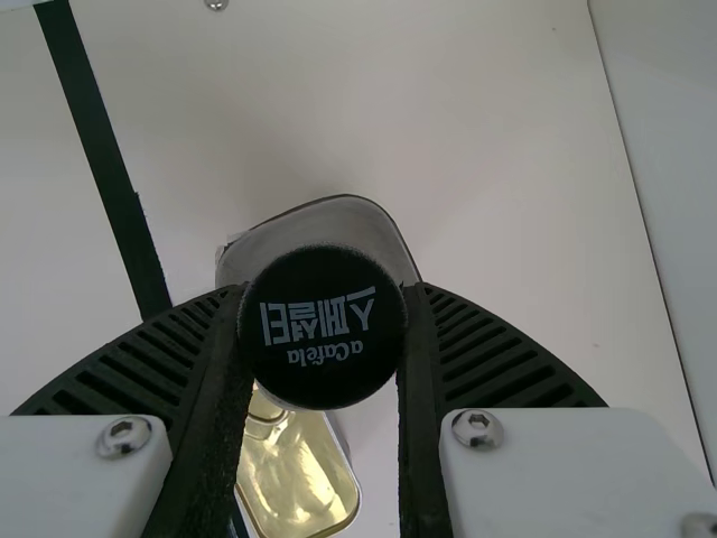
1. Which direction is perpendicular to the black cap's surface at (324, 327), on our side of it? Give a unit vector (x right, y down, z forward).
(0.06, 0.09, -0.99)
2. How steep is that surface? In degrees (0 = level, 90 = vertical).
5°
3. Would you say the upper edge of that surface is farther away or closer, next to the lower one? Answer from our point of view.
closer
